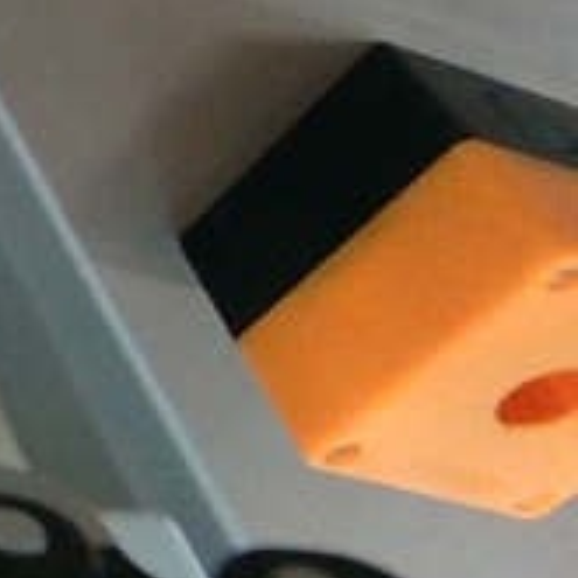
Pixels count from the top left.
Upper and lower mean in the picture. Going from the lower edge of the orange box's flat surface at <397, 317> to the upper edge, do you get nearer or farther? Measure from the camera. farther
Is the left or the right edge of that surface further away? the left edge
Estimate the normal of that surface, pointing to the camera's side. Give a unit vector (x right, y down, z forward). (-0.59, -0.14, -0.79)
